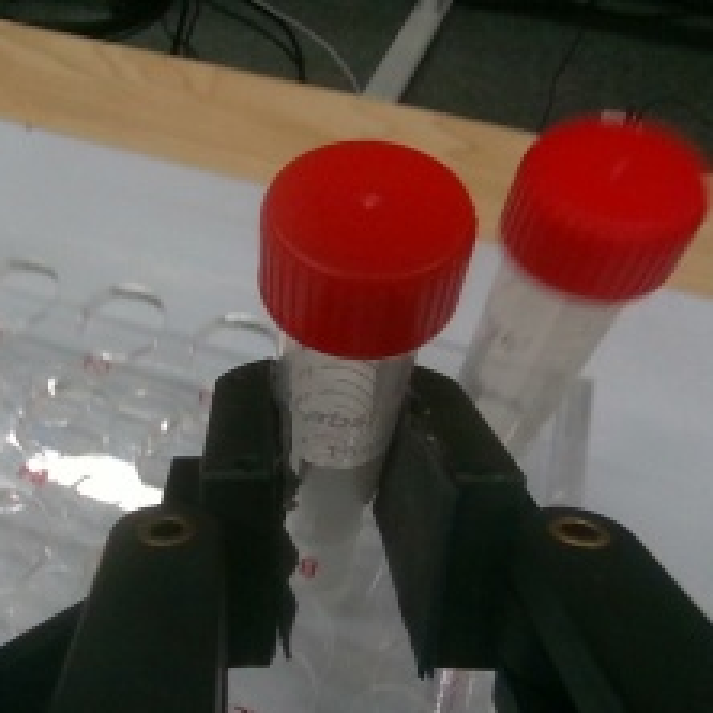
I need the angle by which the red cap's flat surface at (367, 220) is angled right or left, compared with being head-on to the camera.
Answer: 11° right.
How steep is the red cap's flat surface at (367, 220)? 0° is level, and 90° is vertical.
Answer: 5°.
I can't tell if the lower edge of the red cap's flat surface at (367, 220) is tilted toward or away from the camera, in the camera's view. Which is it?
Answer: Toward the camera.
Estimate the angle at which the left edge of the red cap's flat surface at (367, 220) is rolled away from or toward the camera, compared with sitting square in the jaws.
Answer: 1° toward the camera.
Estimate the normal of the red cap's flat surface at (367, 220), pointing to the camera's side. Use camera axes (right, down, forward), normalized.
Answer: [0.14, -0.53, -0.84]
